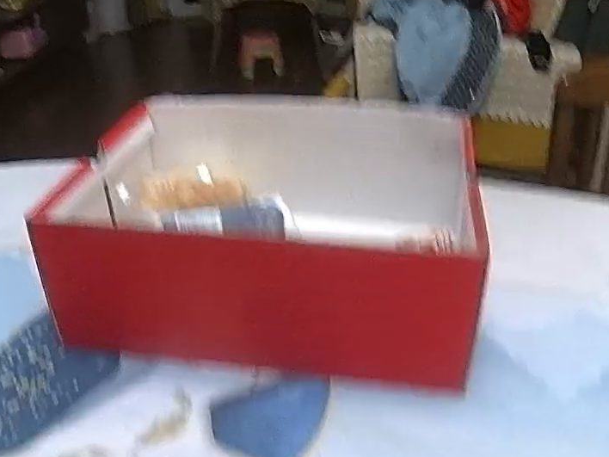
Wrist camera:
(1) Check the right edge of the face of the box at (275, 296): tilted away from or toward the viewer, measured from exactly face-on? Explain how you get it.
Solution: Normal (right, down, forward): x=-0.17, y=0.54, z=-0.83
Result: Toward.
